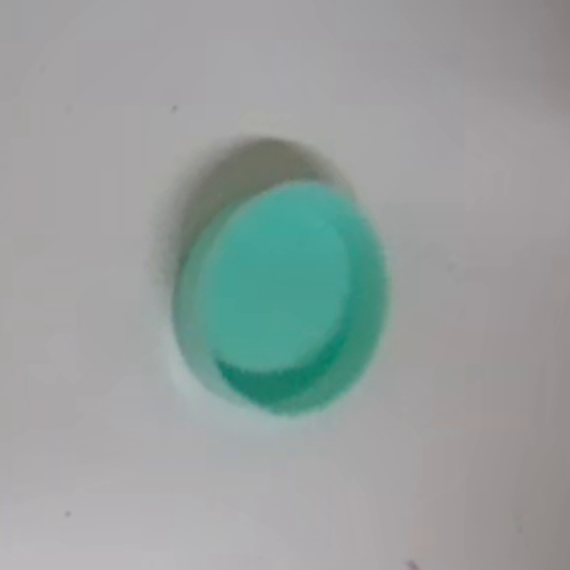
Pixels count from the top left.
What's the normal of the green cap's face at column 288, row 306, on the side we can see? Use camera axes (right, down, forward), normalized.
[0.48, 0.04, -0.88]
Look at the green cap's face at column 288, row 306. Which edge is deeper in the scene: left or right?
right
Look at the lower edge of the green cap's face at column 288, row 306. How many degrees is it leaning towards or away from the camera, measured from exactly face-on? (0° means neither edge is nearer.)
away by 3 degrees
